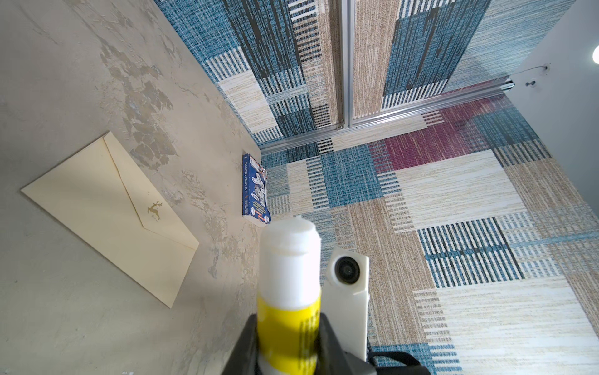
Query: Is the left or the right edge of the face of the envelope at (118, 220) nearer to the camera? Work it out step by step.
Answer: Normal (right, down, forward): [0.97, -0.19, -0.16]
Result: Left.
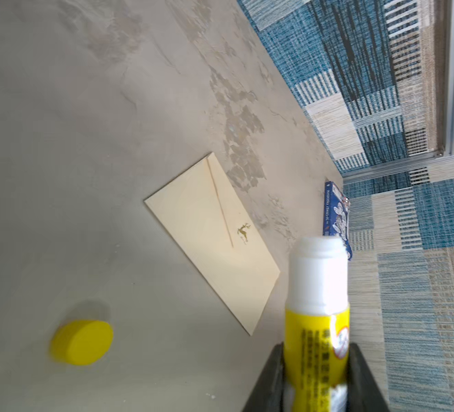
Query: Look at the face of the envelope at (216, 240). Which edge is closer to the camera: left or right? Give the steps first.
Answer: Normal (right, down, forward): [0.70, -0.15, -0.70]
Result: Left.
